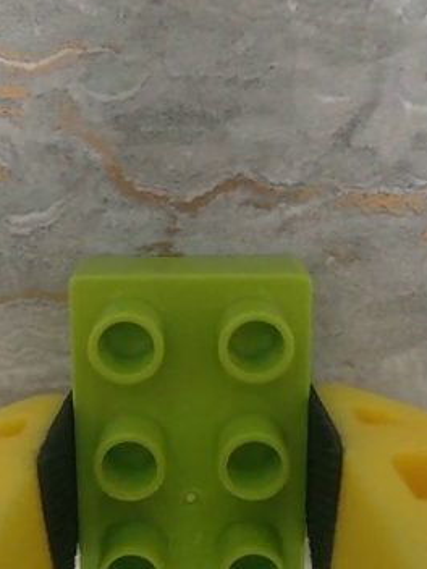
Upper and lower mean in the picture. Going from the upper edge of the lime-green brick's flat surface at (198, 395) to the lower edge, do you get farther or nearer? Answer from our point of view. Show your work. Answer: Normal (right, down, forward): [0.04, 0.25, -0.97]
Result: farther
